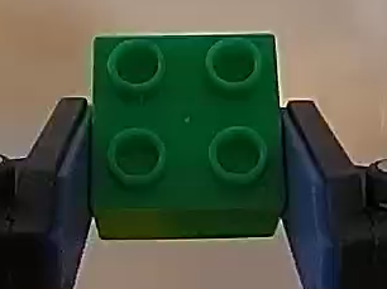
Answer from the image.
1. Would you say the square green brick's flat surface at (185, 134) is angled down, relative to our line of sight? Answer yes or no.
no
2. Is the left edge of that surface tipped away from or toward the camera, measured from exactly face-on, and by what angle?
2° away
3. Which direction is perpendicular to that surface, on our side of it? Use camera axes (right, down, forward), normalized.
[-0.03, -0.34, -0.94]
